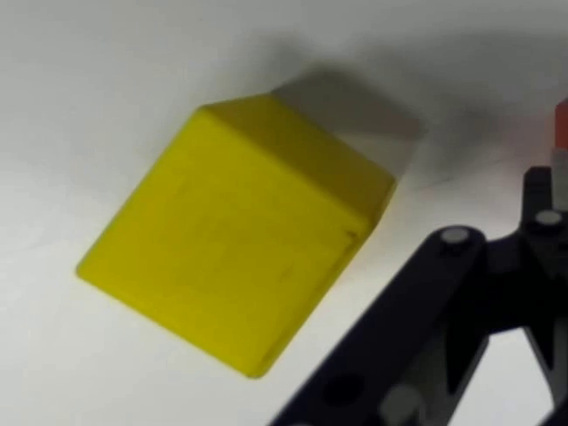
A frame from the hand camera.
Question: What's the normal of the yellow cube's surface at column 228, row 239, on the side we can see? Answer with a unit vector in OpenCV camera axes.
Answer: [-0.26, 0.24, -0.94]

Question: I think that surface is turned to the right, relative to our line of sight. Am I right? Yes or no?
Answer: no

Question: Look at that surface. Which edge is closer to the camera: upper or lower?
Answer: upper

